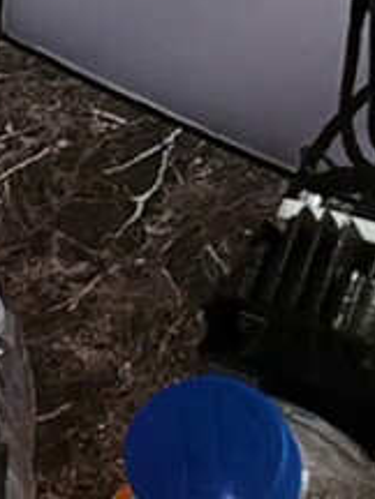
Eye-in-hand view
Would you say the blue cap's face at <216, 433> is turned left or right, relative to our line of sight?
Left.
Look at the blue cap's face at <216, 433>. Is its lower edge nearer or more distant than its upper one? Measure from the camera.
Nearer.
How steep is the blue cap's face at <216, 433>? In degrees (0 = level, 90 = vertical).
33°.
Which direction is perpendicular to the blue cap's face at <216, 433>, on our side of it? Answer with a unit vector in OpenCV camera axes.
x=-0.30, y=-0.42, z=-0.85
